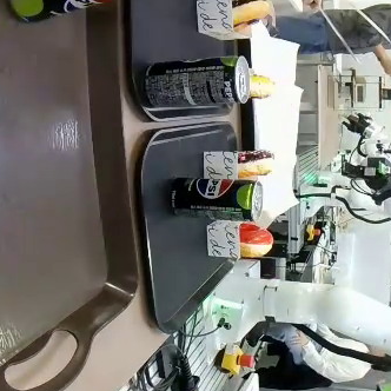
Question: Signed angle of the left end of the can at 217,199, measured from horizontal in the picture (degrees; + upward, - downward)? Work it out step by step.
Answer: Ends: left 171,193; right 262,205
Result: 8

